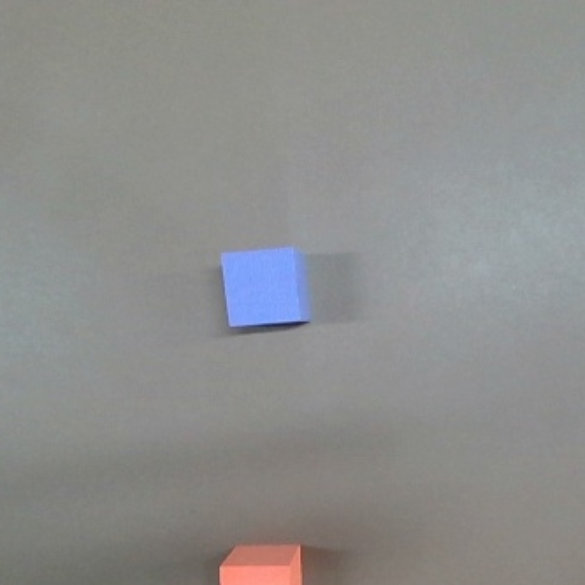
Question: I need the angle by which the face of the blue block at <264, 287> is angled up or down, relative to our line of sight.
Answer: 4° up

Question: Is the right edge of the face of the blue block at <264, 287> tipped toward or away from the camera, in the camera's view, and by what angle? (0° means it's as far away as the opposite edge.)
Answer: 12° toward the camera

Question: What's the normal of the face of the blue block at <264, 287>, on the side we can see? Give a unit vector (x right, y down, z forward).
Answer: x=-0.17, y=-0.06, z=-0.98

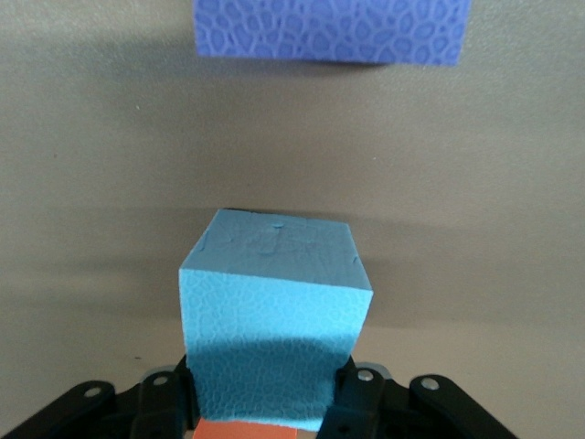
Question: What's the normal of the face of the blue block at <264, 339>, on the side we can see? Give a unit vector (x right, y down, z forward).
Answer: x=-0.01, y=0.41, z=-0.91

